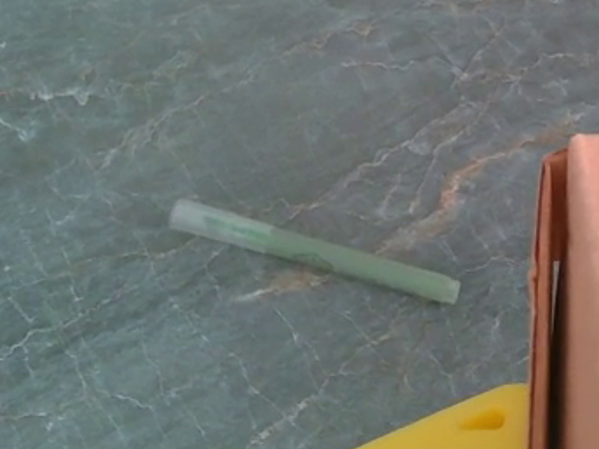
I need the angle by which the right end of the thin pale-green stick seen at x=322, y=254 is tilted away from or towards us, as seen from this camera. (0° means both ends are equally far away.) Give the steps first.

Ends: right x=459, y=293; left x=171, y=211
Axis, left to right (right, down, forward): [0.94, 0.30, -0.14]
Result: 6° towards

